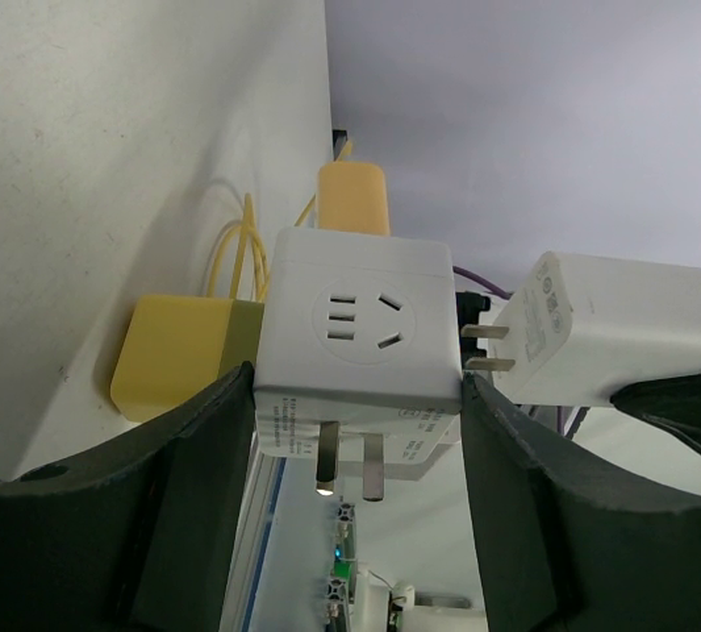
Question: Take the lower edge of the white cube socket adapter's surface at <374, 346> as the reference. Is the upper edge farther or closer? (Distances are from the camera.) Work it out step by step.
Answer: Normal (right, down, forward): x=0.09, y=-0.54, z=-0.84
Result: Farther.

